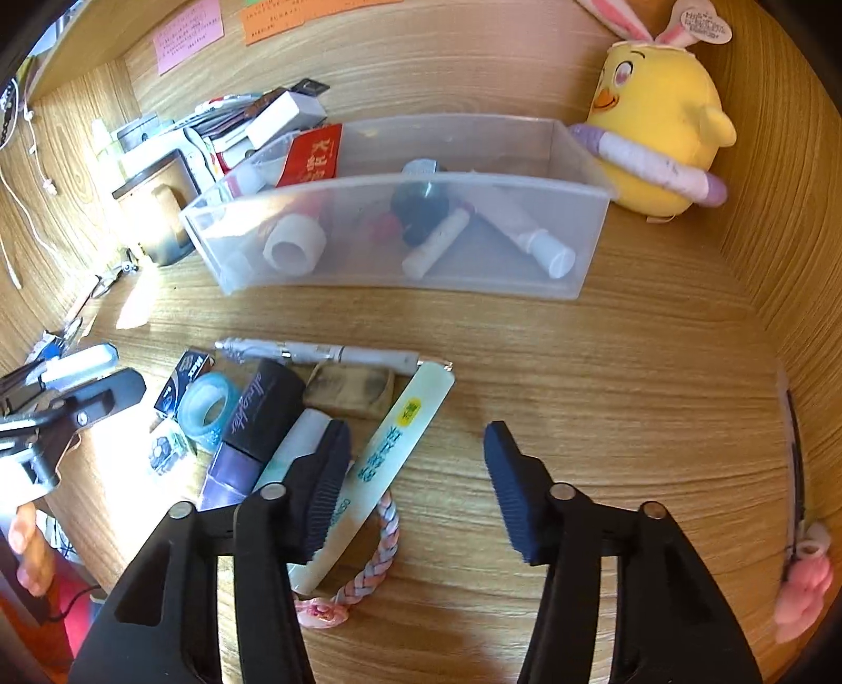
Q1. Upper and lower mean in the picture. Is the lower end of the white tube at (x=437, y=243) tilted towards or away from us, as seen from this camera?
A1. Away

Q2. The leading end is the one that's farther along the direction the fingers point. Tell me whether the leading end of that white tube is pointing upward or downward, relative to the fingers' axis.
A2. Down

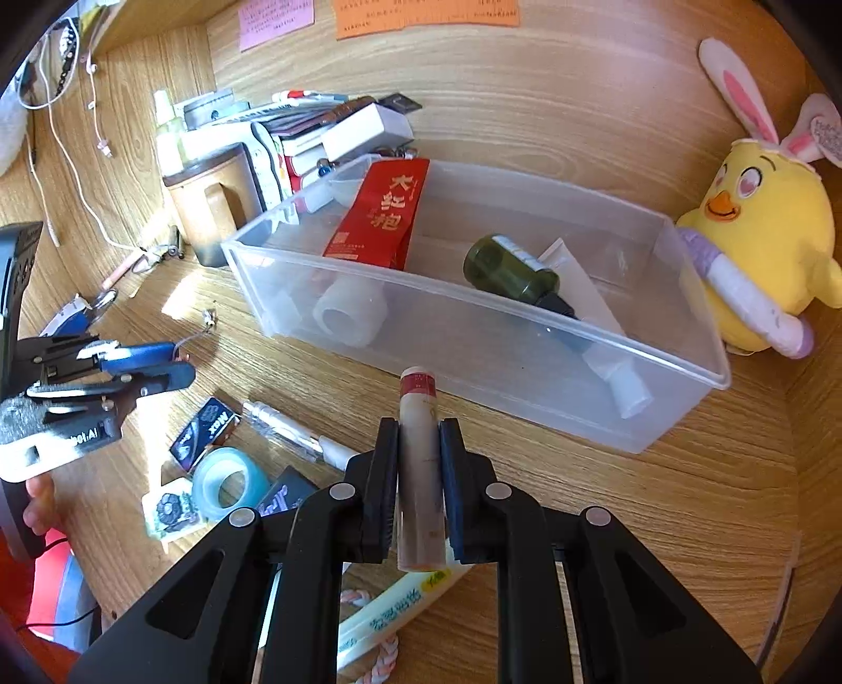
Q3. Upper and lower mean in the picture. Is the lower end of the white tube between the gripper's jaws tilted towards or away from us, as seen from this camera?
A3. Towards

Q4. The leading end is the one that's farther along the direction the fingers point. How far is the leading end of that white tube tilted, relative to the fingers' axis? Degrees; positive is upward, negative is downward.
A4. 31

